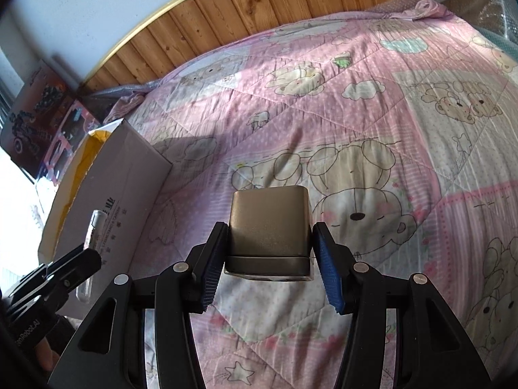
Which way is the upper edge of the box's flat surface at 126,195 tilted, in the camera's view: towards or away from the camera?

towards

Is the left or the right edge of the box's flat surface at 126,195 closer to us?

left

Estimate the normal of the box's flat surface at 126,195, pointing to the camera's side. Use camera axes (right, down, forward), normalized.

[0.87, 0.13, -0.48]

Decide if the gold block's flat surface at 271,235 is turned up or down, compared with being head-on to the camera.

up

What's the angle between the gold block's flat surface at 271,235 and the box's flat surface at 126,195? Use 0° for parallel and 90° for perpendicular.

82 degrees

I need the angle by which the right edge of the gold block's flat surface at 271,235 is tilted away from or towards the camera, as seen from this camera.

13 degrees towards

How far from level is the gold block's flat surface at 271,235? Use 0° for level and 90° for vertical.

8 degrees

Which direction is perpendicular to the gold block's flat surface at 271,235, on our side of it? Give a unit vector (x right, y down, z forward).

[-0.26, -0.42, -0.87]

